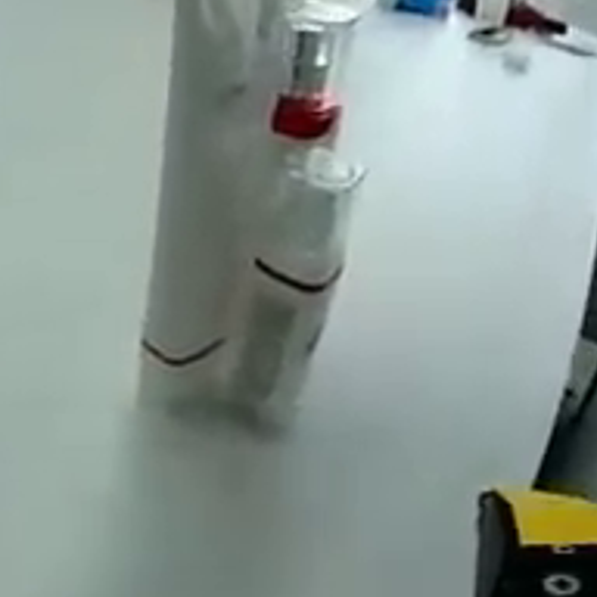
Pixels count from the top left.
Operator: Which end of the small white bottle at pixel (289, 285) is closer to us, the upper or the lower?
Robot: the upper end
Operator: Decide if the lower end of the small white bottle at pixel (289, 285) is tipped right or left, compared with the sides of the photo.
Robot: left
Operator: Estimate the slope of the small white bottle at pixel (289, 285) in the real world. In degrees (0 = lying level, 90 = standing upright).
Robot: 90 degrees
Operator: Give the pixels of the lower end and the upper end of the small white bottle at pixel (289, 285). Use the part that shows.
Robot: (250, 419) and (322, 149)
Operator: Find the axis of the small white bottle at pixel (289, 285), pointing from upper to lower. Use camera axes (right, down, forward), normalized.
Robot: [-0.22, 0.79, 0.57]
